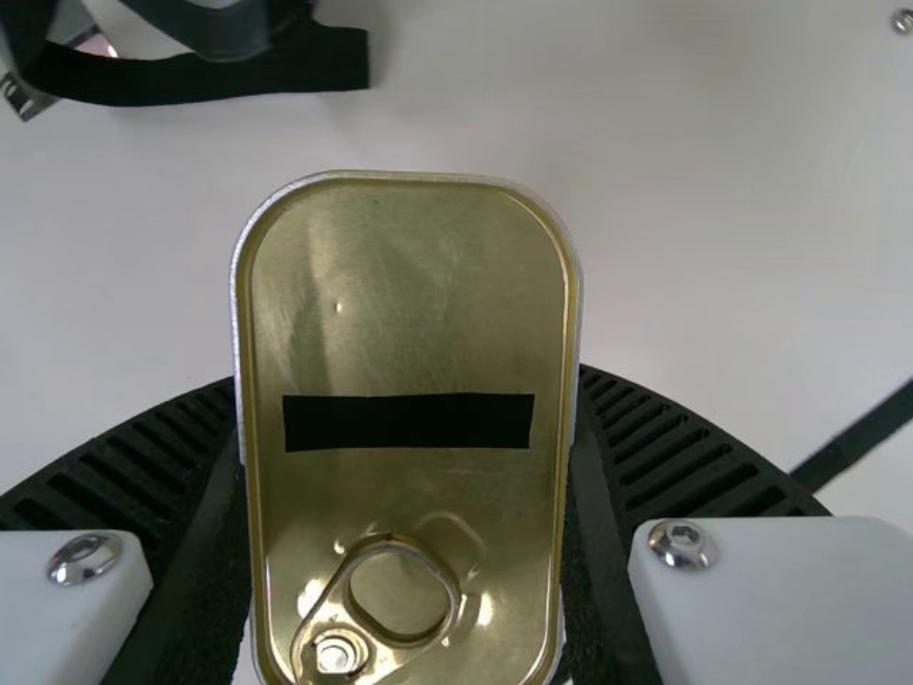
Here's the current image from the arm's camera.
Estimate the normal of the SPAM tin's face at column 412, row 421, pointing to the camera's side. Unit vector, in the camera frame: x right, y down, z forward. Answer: (0.05, 0.09, -0.99)
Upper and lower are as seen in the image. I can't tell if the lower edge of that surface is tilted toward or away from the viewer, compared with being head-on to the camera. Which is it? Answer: Away from the viewer
